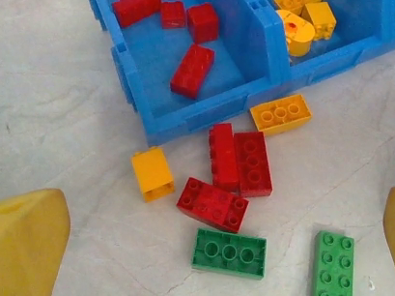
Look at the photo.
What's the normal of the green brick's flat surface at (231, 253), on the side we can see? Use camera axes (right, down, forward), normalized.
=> (0.00, -0.35, -0.94)
